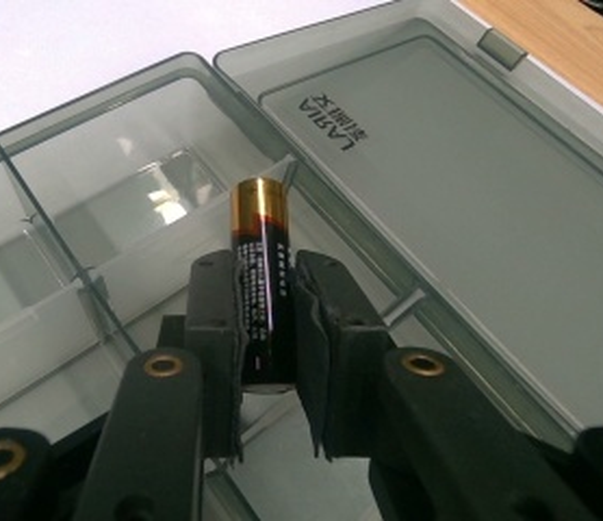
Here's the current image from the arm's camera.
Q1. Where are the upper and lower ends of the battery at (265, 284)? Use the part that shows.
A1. (256, 178) and (274, 392)

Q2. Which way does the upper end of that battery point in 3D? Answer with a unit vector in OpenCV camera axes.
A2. x=-0.10, y=-0.94, z=0.31

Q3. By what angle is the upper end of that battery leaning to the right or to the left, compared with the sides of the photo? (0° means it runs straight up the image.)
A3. 5 deg to the left

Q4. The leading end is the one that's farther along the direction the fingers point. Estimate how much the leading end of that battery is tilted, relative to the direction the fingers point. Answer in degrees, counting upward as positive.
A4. 53

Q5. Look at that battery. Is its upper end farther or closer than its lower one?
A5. farther

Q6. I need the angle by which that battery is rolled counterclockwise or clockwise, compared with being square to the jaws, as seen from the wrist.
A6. 4 deg counterclockwise

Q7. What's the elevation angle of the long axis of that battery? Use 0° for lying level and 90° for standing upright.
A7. 7 deg

